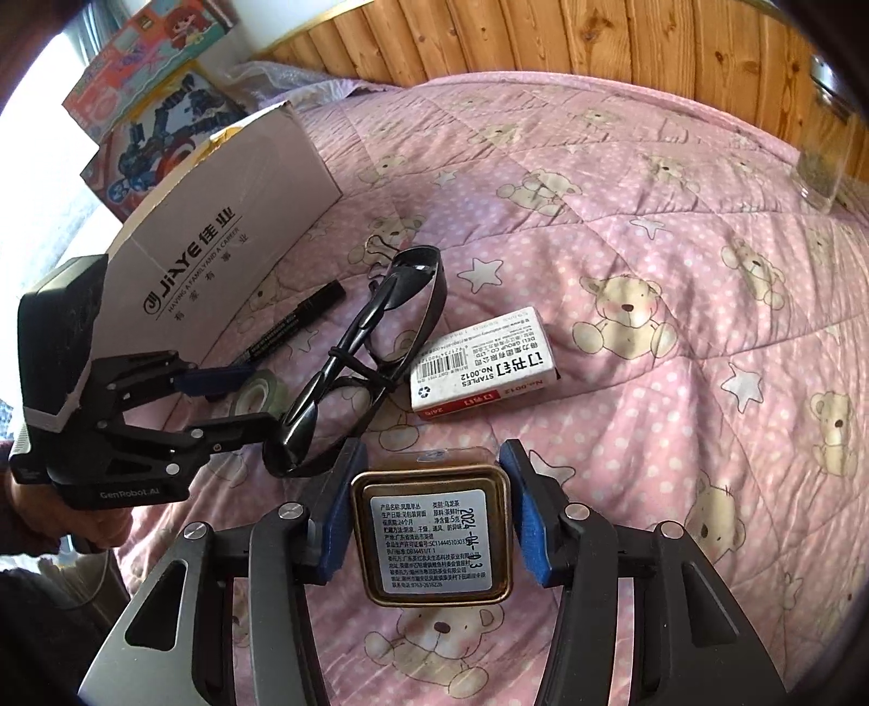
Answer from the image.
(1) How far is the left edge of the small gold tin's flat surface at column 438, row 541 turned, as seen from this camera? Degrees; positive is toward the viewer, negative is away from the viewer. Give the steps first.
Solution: Normal (right, down, forward): x=-0.06, y=-0.16, z=-0.99
Result: -3
